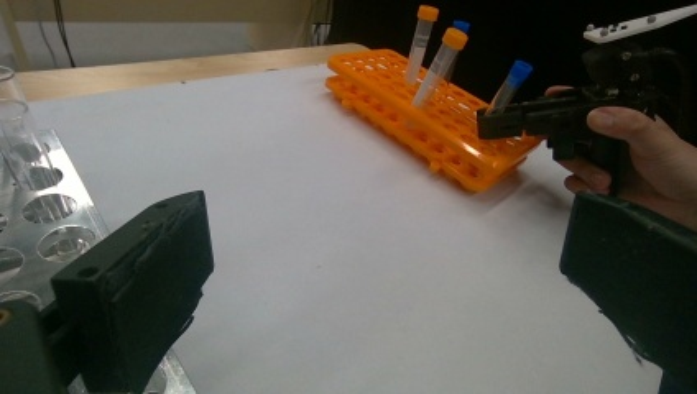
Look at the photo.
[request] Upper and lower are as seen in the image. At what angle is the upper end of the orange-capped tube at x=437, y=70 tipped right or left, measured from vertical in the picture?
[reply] 30° right
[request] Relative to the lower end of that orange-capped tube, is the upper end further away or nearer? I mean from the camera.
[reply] Nearer
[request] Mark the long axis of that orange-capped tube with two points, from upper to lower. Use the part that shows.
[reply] x=460, y=30 and x=416, y=106
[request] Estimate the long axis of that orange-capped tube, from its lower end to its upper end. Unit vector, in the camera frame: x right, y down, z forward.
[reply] x=0.34, y=-0.65, z=-0.68
